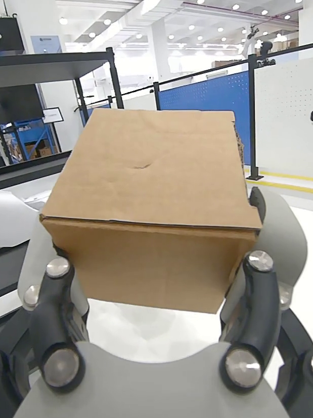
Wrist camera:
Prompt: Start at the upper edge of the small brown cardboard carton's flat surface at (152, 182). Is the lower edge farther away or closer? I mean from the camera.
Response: closer

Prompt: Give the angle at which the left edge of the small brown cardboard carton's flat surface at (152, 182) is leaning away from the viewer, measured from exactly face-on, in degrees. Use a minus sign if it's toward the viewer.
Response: 4

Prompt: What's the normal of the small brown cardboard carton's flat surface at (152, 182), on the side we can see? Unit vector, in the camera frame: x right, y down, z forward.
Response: [-0.04, -0.59, -0.80]

